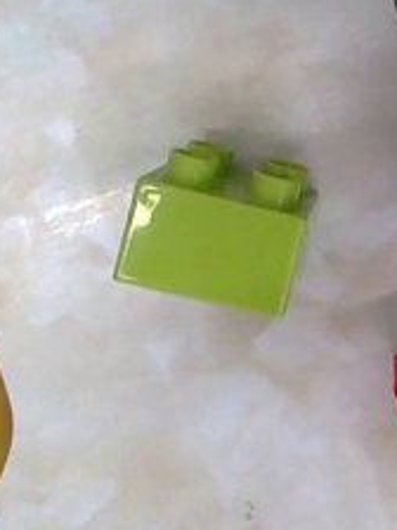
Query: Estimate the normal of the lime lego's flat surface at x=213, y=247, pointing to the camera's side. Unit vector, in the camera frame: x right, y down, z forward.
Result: (-0.17, 0.22, -0.96)
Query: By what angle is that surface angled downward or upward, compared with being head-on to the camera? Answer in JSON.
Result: {"direction": "down", "degrees": 12}
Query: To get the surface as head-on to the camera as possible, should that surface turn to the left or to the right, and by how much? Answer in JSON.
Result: {"turn": "right", "degrees": 9}
